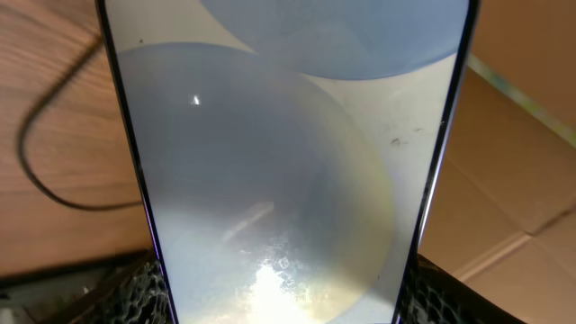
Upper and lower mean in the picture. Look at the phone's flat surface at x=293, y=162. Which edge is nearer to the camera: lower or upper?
Upper
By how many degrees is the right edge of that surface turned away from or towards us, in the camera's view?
Towards by 2°
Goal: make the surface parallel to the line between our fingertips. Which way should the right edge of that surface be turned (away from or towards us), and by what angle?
Turn it away from us by 3°
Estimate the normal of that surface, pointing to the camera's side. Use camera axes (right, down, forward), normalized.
(-0.06, 0.40, -0.91)
